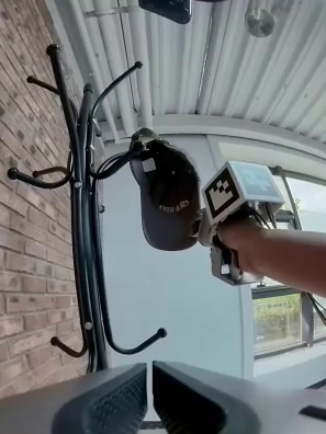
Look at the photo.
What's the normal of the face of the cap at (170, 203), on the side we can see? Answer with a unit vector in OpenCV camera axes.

x=-0.31, y=-0.13, z=-0.94

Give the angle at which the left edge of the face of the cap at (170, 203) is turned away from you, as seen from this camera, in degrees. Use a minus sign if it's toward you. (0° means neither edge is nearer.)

16

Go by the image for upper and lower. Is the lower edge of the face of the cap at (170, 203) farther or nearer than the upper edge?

Nearer.

